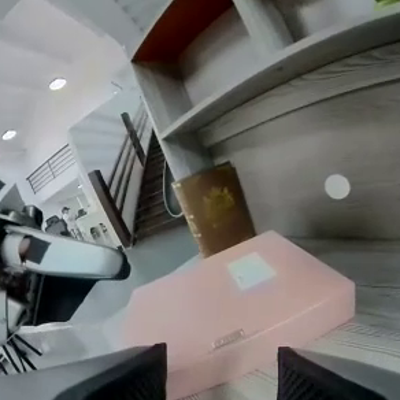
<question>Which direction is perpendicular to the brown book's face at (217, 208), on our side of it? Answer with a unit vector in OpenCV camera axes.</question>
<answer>(0.48, -0.06, -0.88)</answer>
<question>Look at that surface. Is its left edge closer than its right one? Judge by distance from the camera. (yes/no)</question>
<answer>yes</answer>
